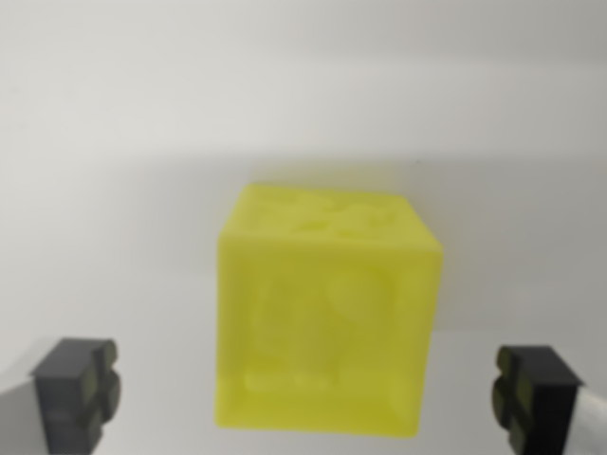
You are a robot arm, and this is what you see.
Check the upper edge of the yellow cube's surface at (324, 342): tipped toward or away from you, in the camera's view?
Toward.

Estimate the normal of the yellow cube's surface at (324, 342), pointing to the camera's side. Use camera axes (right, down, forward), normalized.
[0.01, 0.24, -0.97]

